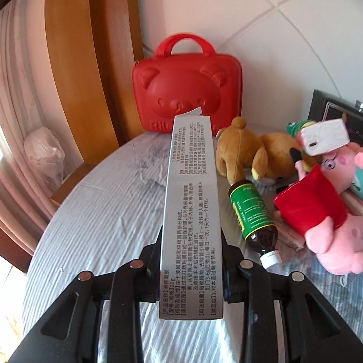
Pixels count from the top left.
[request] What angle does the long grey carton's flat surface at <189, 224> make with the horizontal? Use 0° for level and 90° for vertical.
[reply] 16°
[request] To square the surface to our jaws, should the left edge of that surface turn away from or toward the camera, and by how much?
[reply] Turn it 1° away from the camera
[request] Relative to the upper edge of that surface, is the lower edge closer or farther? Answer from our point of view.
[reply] Closer
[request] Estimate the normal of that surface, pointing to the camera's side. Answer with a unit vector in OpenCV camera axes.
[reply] x=-0.01, y=-0.52, z=-0.85
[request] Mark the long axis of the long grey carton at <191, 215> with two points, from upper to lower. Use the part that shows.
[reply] <193, 108> and <189, 320>
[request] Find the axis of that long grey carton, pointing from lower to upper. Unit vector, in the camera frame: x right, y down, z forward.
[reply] x=0.04, y=-0.85, z=0.52
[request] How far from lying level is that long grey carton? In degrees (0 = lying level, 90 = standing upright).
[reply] 15°
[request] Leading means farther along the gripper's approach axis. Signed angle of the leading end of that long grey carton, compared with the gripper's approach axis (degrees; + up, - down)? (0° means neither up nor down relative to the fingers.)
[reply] 45
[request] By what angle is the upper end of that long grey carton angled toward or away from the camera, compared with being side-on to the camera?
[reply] 31° away from the camera
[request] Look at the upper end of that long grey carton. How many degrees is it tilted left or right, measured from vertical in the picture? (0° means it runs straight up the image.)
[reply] 1° right
